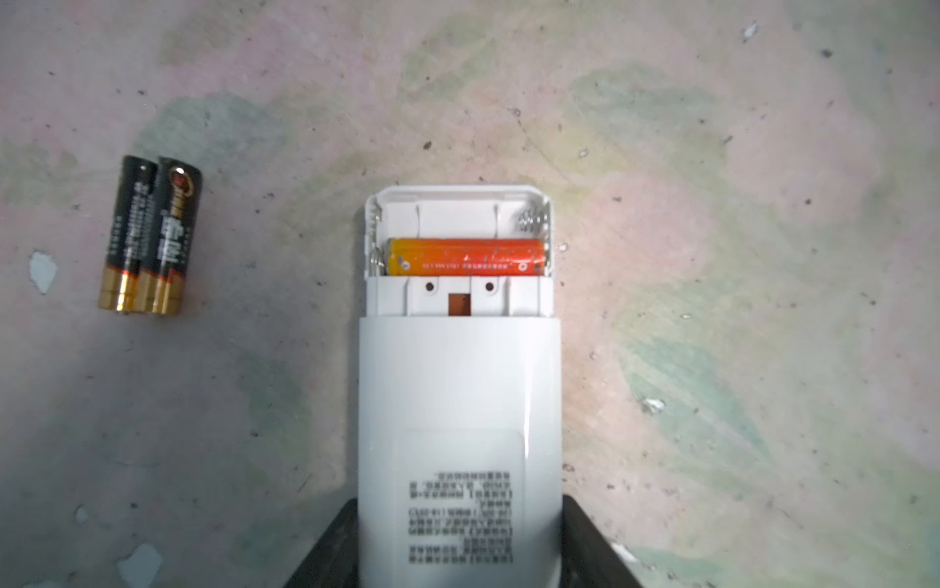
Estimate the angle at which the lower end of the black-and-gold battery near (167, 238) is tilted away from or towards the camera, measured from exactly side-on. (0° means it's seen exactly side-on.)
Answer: towards the camera by 7 degrees
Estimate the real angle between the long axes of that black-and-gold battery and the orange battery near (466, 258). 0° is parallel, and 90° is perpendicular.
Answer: 81 degrees
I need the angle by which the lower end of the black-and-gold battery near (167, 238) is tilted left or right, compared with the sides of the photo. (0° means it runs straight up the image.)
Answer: left by 10 degrees
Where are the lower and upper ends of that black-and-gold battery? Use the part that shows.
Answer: (154, 313) and (181, 161)
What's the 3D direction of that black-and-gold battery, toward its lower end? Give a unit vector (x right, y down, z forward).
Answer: x=-0.14, y=0.98, z=-0.14
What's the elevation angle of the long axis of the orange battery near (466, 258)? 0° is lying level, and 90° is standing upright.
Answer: 2 degrees
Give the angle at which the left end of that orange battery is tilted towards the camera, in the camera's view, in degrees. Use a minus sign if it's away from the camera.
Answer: 1
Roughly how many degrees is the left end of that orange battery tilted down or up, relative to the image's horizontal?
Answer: down by 1 degree
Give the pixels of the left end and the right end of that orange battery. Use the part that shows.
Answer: (387, 258) and (546, 257)
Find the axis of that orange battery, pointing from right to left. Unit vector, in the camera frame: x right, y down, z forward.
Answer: x=-1.00, y=0.01, z=-0.03
